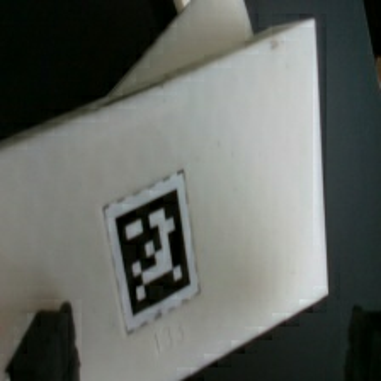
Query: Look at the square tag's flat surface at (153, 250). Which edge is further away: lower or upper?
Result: the lower edge
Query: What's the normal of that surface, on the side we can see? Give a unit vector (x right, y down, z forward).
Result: [0.18, 0.21, -0.96]
